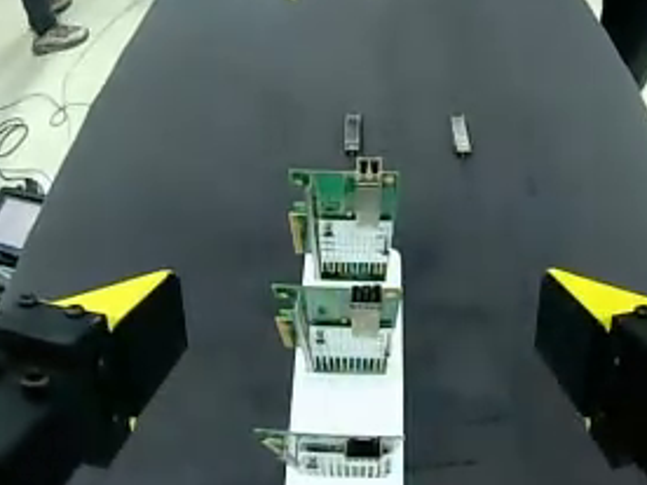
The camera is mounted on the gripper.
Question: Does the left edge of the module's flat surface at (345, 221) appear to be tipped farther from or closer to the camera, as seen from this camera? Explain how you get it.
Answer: Normal (right, down, forward): (-0.15, 0.82, -0.55)
Result: Farther.

